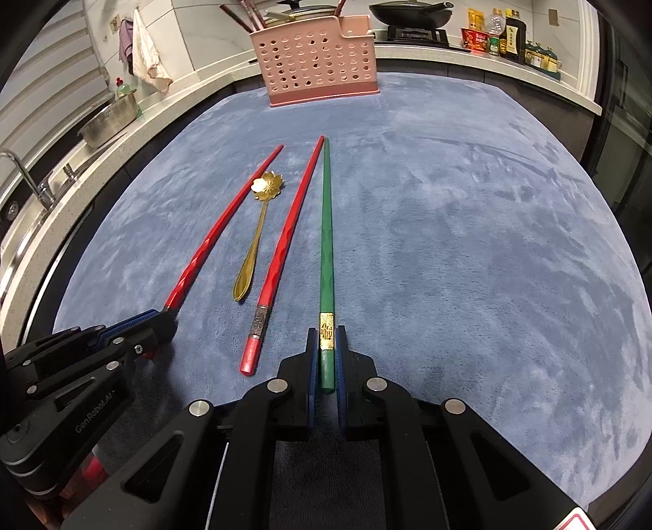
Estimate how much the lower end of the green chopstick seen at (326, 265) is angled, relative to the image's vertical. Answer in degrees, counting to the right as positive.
0
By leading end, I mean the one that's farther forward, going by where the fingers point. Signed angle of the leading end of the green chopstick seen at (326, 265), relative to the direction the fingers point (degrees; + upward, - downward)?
40
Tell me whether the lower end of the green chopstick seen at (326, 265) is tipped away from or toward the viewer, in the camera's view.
Toward.
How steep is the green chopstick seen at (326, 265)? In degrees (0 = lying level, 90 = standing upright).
1 deg.
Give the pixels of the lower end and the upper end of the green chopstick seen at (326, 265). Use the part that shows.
(327, 392) and (327, 138)
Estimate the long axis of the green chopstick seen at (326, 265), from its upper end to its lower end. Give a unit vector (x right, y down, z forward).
x=0.00, y=0.80, z=-0.60
